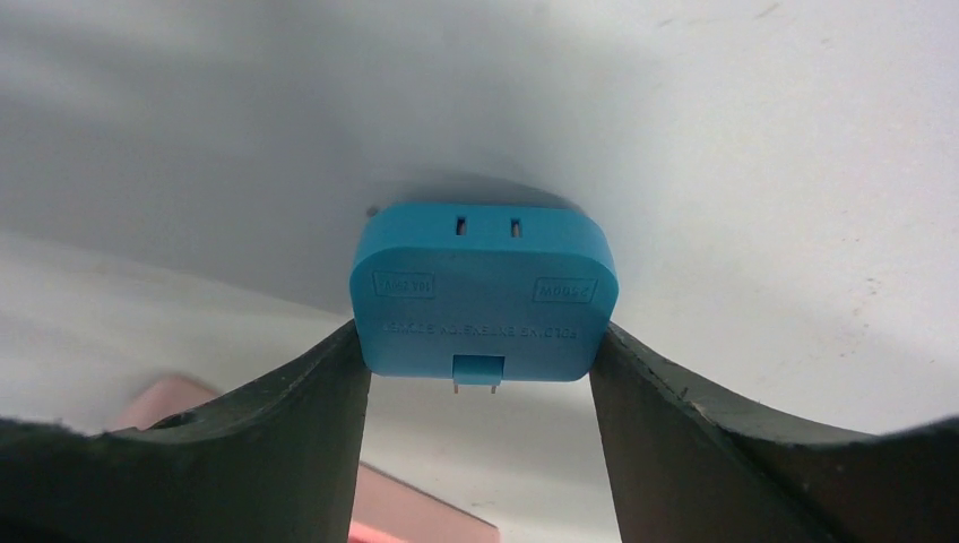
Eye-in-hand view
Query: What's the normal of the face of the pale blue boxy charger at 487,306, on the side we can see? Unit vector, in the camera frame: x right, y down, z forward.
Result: (0.01, 0.64, -0.77)
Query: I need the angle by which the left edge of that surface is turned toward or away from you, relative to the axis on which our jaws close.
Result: Toward by 1 degree
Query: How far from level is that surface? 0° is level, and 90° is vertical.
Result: 3 degrees
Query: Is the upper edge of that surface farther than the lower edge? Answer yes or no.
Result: No
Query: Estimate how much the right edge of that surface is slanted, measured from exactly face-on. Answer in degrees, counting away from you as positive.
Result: 2
